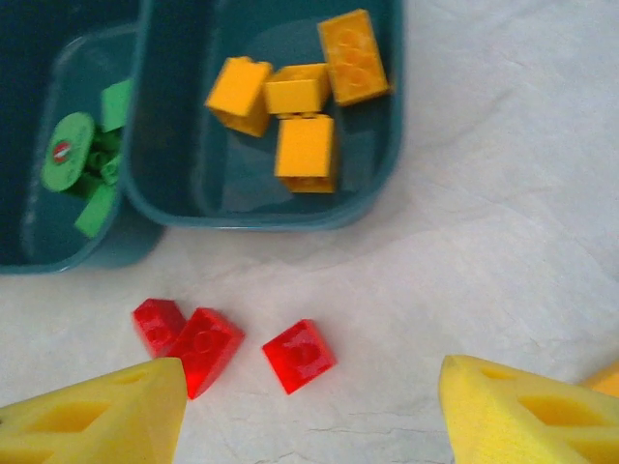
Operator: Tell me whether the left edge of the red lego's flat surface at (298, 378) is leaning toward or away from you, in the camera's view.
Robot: Away
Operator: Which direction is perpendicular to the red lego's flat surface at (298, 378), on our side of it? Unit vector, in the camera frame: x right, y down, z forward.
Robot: [-0.15, -0.25, -0.96]
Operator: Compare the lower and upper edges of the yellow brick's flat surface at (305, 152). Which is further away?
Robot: The upper edge
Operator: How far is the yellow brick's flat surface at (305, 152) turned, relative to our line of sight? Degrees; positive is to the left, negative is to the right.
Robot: 16
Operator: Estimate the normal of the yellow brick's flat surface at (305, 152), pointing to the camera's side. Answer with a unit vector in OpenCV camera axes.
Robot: [-0.25, -0.23, -0.94]
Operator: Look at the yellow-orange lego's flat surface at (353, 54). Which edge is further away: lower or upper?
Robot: The upper edge
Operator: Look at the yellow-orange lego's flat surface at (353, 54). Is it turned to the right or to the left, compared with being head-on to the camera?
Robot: Left
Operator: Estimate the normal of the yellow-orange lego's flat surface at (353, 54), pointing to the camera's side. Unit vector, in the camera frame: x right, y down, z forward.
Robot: [-0.27, -0.20, -0.94]
